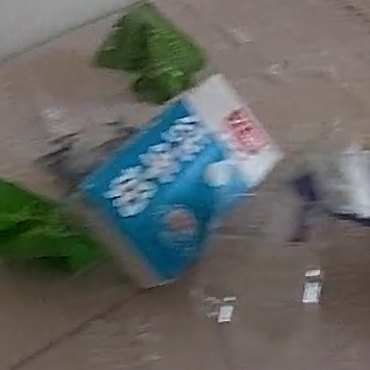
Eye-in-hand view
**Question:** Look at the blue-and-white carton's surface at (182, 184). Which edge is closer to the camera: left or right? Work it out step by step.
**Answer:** Normal (right, down, forward): (0.50, -0.18, -0.84)
Result: the left edge

